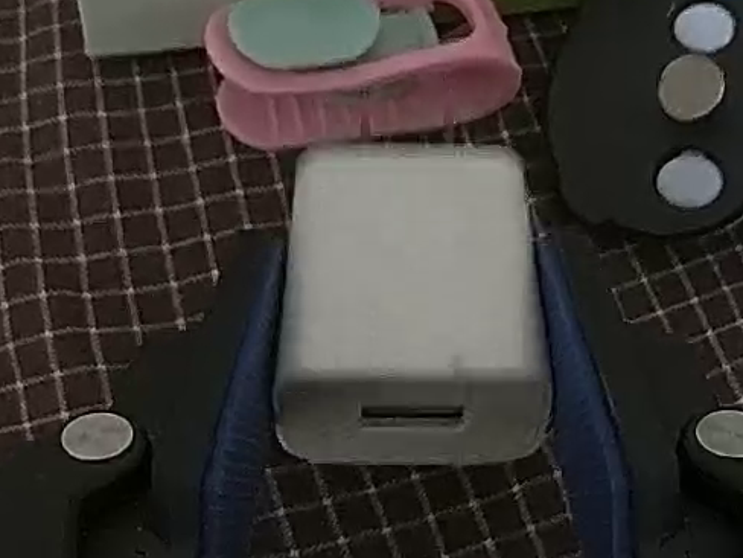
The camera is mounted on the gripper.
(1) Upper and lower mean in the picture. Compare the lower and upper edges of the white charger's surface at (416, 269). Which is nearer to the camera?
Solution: the lower edge
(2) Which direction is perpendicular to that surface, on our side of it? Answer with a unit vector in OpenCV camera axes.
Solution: (-0.02, -0.56, -0.83)
